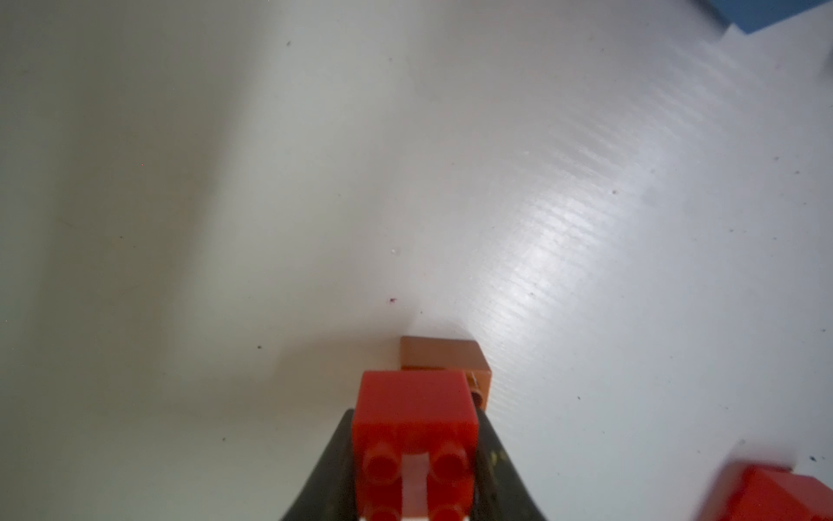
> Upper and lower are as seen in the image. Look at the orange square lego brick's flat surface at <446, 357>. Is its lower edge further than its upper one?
No
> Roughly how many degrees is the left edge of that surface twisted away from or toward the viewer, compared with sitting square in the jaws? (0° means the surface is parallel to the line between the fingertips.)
Toward by 5°
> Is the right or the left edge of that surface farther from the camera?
Right
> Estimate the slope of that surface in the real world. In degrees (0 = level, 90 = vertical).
88°
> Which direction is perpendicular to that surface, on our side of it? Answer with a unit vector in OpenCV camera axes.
[0.08, -0.95, -0.30]
